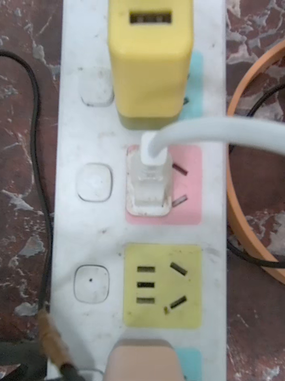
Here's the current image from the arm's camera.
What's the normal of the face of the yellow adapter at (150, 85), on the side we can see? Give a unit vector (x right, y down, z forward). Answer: [-0.02, 0.97, -0.26]
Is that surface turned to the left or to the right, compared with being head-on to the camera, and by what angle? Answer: 1° to the left
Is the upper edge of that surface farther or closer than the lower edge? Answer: closer
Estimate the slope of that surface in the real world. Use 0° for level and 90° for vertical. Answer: 89°
